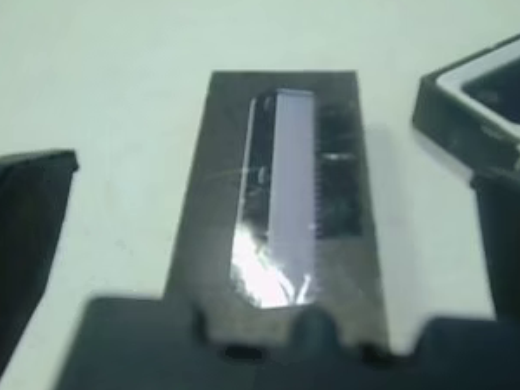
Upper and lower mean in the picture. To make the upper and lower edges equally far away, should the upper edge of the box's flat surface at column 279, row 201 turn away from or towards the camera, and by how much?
turn it towards the camera by 43°
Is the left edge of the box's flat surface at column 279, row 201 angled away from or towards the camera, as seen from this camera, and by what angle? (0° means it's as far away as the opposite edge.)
0°
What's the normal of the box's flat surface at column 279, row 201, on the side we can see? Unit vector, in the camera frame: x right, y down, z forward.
(-0.03, -0.70, -0.72)
